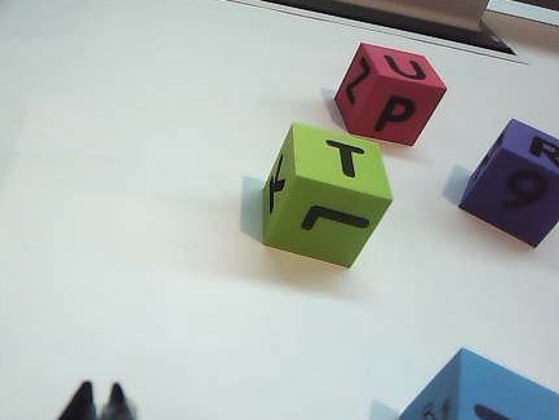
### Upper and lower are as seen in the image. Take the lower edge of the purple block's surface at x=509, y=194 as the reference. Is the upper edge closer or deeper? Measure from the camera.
Closer.

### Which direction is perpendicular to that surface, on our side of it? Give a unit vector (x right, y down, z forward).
[-0.40, 0.45, -0.80]

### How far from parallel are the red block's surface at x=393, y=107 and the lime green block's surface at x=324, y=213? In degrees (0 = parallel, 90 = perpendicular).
6 degrees.

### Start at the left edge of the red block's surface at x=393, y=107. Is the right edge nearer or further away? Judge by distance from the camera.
Further away.

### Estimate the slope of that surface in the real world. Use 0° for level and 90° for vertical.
89 degrees.

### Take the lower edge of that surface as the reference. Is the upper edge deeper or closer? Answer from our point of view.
Closer.

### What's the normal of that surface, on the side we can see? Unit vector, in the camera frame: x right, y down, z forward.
[0.12, 0.65, -0.75]

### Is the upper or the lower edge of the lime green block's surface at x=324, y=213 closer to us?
The upper edge.

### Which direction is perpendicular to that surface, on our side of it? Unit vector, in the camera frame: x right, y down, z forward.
[0.02, 0.64, -0.77]

